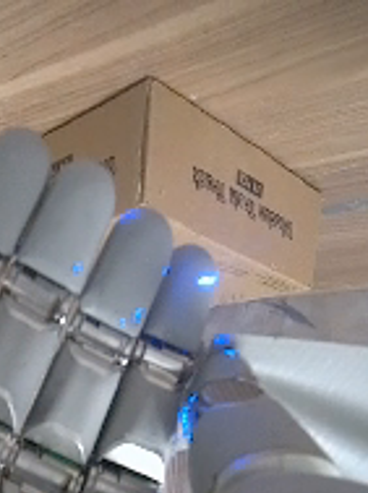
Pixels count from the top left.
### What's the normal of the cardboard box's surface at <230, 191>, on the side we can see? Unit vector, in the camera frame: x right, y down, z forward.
x=0.80, y=-0.14, z=-0.59

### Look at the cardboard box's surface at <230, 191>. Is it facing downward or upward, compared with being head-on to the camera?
Up.

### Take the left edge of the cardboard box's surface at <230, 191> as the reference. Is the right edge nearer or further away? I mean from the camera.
Further away.

